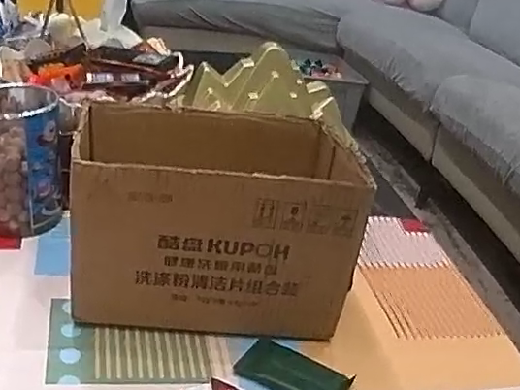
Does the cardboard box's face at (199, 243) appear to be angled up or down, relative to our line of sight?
Down.
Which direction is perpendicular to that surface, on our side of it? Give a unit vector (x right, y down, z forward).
(0.14, 0.47, -0.87)
